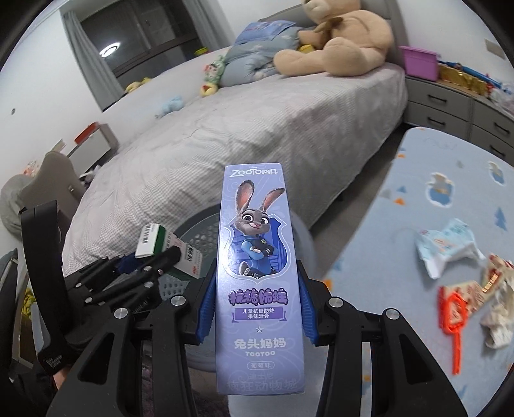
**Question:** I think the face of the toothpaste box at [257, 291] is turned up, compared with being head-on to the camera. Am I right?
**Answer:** Yep

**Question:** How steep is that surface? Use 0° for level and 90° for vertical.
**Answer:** 21 degrees

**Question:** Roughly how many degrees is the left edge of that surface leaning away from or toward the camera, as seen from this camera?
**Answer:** Away from the camera by 1 degree

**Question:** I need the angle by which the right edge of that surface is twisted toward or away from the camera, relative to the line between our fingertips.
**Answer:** Toward the camera by 1 degree

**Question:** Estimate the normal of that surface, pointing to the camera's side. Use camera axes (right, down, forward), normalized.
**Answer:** x=-0.02, y=-0.58, z=-0.82

